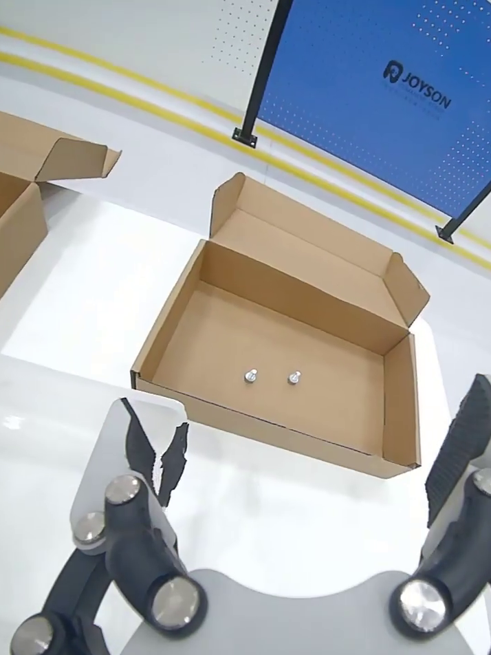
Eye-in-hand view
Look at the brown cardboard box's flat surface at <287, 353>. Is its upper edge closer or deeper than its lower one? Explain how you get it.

Normal (right, down, forward): [0.24, -0.54, -0.81]
Result: deeper

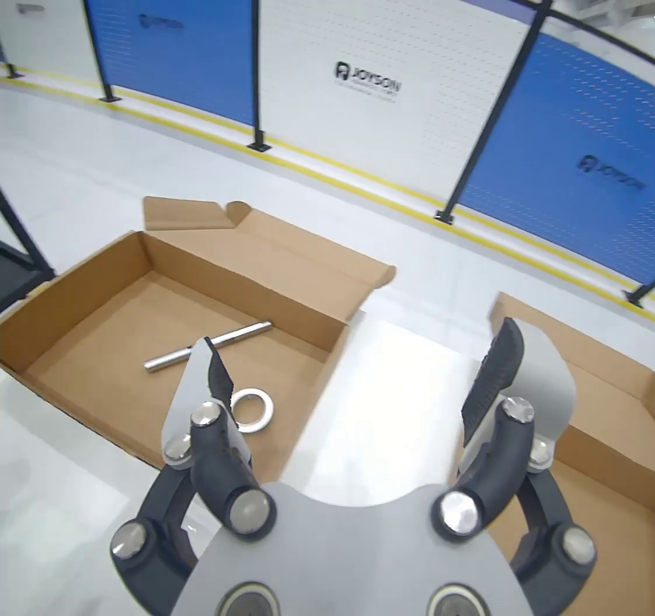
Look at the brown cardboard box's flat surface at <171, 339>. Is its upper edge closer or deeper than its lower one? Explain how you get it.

Normal (right, down, forward): [0.13, -0.61, -0.78]
Result: deeper

